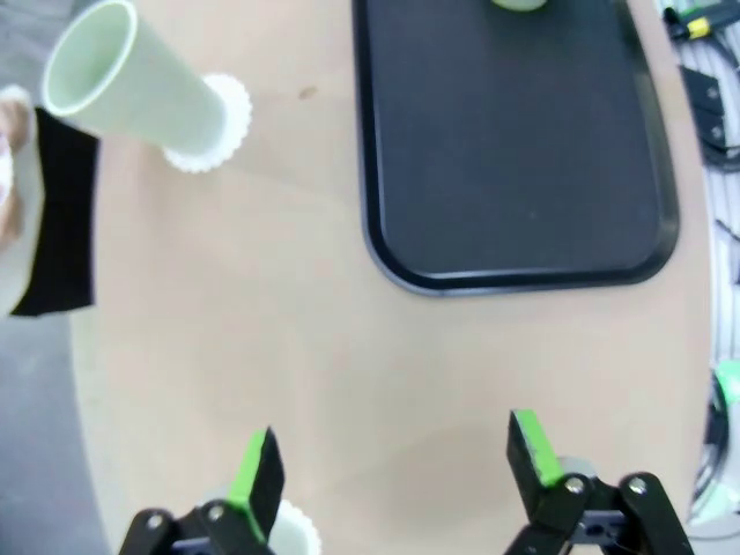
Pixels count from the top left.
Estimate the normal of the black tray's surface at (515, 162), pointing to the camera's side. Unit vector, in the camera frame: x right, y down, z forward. (-0.15, -0.02, -0.99)
